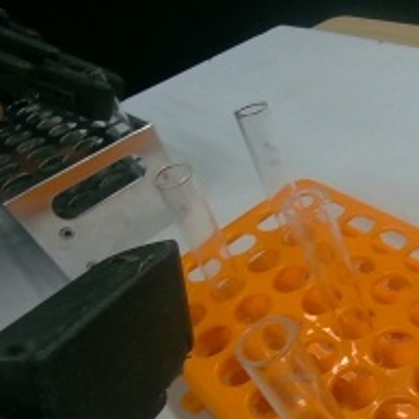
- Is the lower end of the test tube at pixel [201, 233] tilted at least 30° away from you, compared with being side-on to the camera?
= yes
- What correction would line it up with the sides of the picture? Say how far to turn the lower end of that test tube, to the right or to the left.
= turn it to the left by 26°
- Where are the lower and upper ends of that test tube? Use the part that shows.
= [231, 297] and [168, 166]
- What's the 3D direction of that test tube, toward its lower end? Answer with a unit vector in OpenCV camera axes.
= x=0.30, y=0.74, z=0.60
